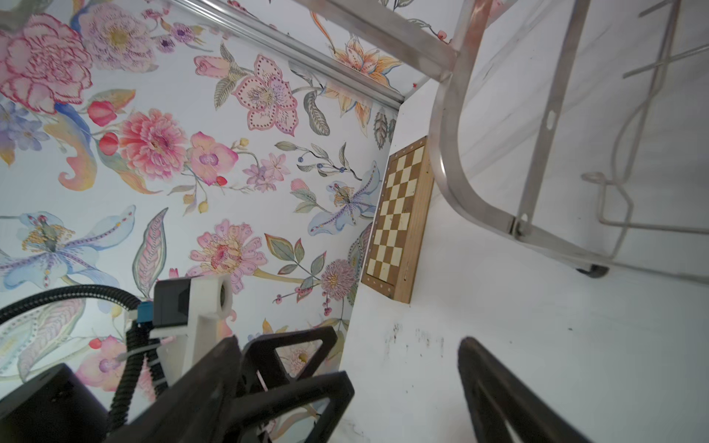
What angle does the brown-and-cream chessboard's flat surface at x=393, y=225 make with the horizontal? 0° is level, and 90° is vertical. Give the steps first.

Normal (right, down, forward): x=-0.90, y=-0.28, z=-0.32
Up: x=-0.90, y=-0.28, z=-0.32
Result: 0 degrees

